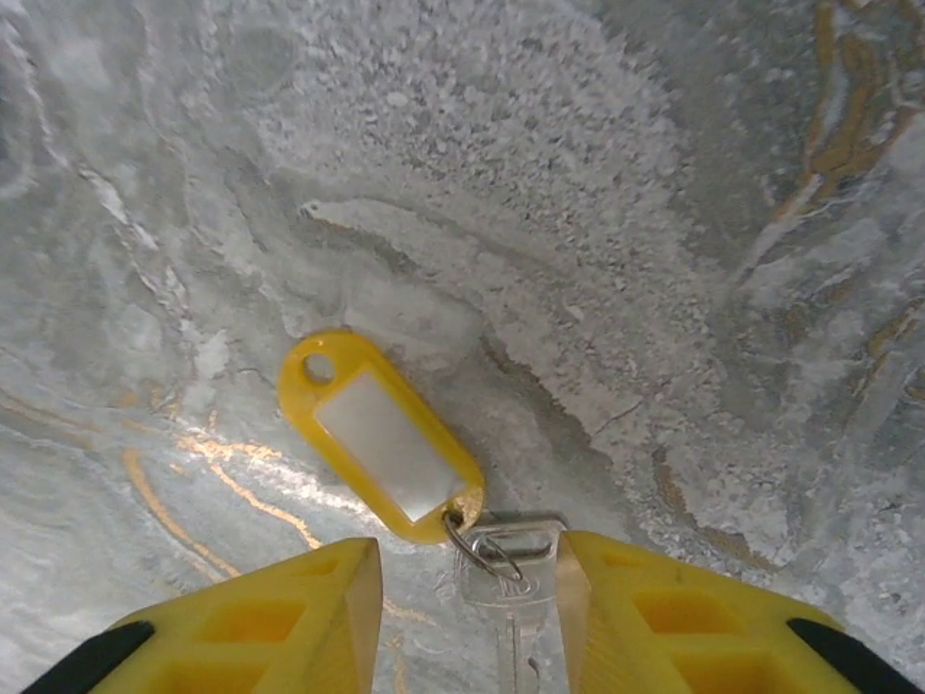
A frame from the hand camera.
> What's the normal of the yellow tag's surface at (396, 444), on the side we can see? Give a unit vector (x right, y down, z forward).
x=0.02, y=0.23, z=-0.97
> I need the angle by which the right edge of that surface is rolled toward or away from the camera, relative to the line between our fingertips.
1° away
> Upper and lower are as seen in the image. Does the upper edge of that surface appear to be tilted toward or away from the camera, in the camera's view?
Toward
